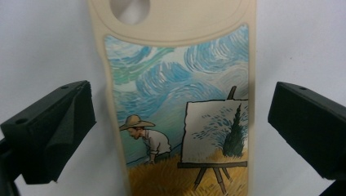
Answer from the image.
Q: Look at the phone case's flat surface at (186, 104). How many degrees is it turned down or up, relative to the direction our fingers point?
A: Up by 6 deg.
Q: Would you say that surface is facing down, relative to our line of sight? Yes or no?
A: Yes.
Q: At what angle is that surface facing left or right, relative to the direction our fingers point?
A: Right by 6 deg.
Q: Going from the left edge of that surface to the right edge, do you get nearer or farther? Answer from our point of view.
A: Farther.
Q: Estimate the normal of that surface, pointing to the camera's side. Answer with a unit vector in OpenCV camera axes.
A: [0.11, 0.19, -0.97]
